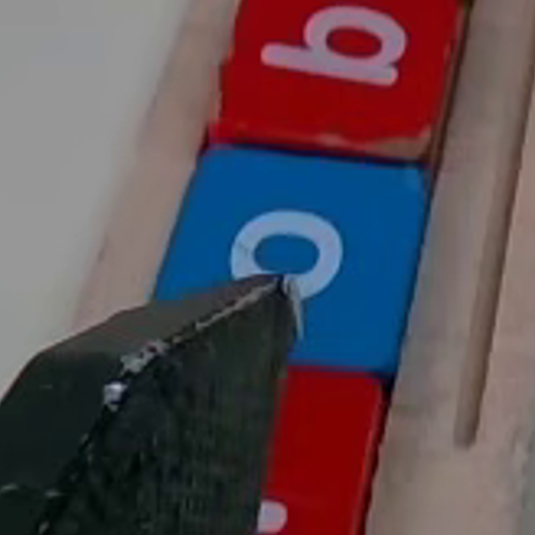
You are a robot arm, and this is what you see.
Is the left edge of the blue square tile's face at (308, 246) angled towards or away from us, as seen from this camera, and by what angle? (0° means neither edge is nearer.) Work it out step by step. Normal (right, down, forward): (-0.12, -0.50, -0.86)
Result: Away by 6°
